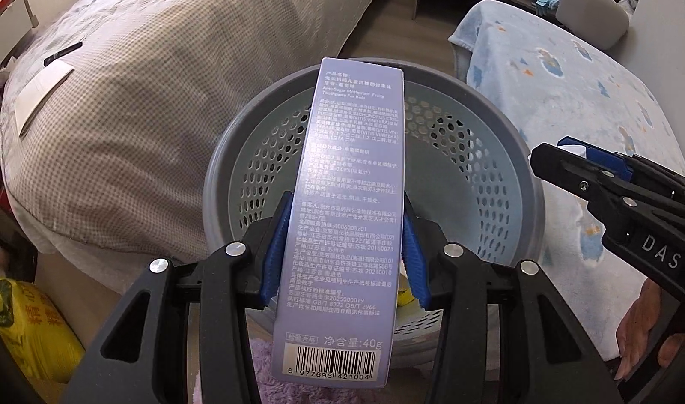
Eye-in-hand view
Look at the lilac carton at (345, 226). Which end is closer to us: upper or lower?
The lower end
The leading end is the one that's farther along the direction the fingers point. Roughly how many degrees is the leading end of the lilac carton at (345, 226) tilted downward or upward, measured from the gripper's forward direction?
Upward by 45 degrees
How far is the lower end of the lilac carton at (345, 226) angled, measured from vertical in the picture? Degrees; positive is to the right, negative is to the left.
-5
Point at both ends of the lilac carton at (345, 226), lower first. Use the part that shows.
(328, 387) and (360, 60)
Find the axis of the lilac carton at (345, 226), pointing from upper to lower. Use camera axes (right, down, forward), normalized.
(-0.09, 0.96, -0.28)
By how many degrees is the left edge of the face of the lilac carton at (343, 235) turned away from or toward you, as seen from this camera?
Toward me by 4 degrees
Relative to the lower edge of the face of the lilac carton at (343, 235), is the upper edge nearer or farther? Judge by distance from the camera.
Farther
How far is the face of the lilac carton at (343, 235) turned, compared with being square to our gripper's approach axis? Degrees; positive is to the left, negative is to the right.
-5
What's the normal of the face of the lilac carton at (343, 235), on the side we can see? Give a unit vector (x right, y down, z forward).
(0.07, -0.27, -0.96)
